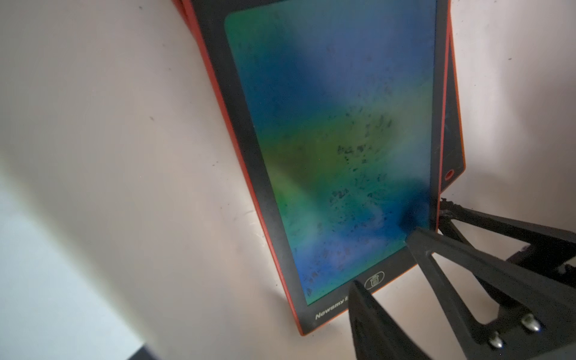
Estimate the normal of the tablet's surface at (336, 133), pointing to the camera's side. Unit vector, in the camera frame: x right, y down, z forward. [0.36, 0.34, -0.87]
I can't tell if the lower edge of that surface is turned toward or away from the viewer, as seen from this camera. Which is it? Away from the viewer
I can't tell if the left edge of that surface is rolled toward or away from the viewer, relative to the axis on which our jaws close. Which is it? Toward the viewer
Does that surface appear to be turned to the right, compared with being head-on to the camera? Yes
